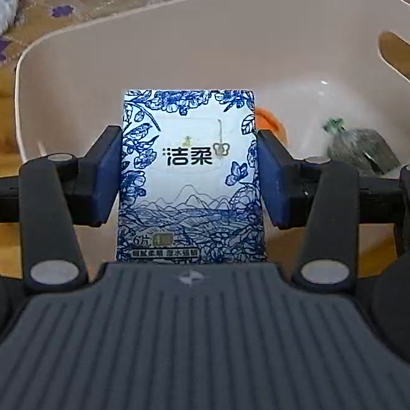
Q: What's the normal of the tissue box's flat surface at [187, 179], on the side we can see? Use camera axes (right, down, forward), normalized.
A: [0.08, -0.19, -0.98]
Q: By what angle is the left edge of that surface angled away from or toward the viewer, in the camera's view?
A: toward the viewer by 3 deg
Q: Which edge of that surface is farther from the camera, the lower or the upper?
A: the upper edge
